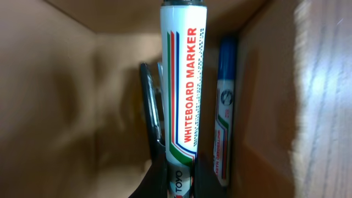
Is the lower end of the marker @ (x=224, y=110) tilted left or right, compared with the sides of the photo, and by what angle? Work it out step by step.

Ends: lower (x=219, y=185); upper (x=229, y=37)
Result: 4 deg left

